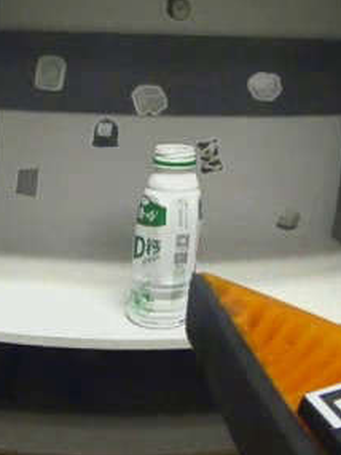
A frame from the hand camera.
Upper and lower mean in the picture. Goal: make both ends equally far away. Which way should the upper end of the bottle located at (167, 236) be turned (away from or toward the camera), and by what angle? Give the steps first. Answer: Ends: upper (178, 143); lower (152, 327)
Axis, lower to upper (right, down, forward): x=0.10, y=-0.94, z=-0.33
Result: turn it 21 degrees away from the camera
